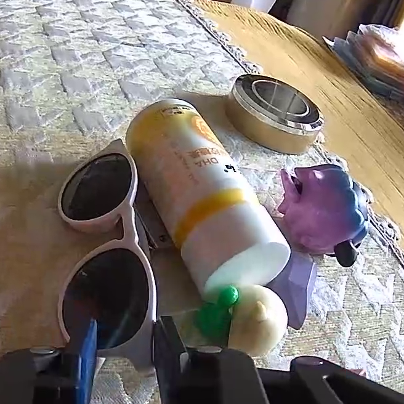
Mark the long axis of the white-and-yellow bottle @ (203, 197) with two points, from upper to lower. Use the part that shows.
(152, 104) and (251, 292)
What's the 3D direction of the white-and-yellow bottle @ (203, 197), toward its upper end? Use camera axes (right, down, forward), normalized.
(-0.39, -0.75, 0.54)
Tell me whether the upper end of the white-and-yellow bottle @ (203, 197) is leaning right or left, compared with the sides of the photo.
Left.
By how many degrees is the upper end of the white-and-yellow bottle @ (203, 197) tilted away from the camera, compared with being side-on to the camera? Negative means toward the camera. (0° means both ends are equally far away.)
35
